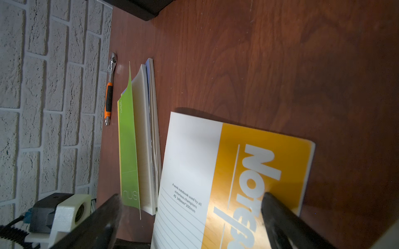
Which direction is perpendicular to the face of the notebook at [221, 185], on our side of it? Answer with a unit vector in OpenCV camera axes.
(-0.68, -0.06, -0.73)
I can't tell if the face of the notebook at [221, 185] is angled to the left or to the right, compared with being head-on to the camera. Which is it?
Left.
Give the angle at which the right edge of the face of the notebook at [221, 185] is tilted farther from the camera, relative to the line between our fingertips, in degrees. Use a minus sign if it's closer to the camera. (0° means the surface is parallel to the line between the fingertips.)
-45
